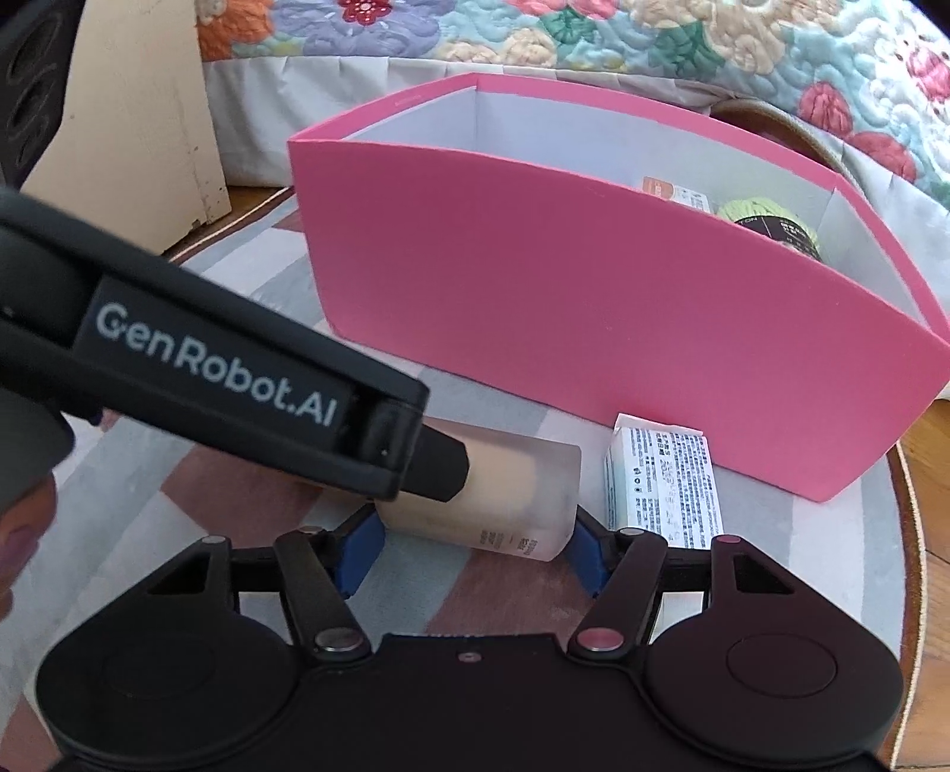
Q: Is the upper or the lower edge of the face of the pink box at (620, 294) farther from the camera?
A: The lower edge
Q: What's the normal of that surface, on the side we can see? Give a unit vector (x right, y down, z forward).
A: [-0.40, 0.69, -0.60]
